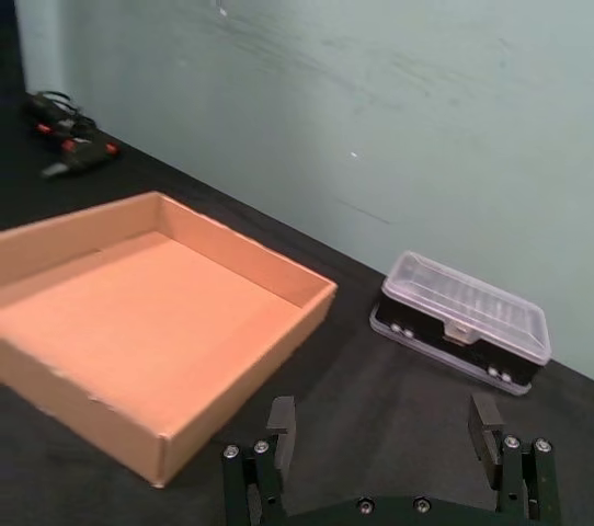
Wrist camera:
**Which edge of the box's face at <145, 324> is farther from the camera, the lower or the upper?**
upper

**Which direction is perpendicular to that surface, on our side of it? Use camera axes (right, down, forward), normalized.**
[0.25, -0.83, -0.50]

